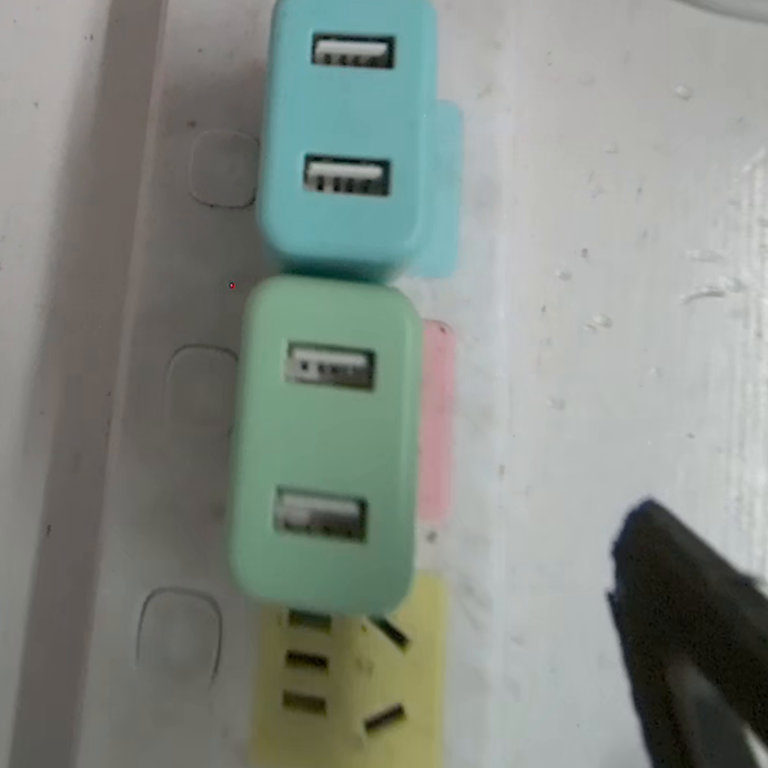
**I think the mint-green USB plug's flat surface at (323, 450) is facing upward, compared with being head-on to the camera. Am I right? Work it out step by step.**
Normal (right, down, forward): [0.06, 0.09, -0.99]
Result: No

